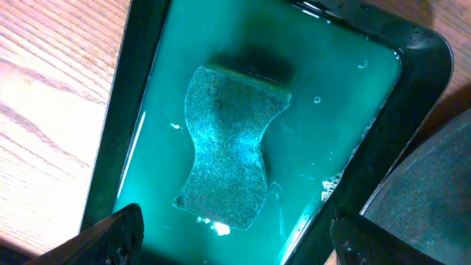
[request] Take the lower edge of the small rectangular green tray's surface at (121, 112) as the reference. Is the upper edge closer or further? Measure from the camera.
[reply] closer
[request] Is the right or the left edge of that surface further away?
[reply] right
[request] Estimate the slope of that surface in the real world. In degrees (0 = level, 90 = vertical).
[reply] 82 deg
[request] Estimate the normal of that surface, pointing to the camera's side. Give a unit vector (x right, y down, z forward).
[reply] (0.91, 0.41, -0.11)
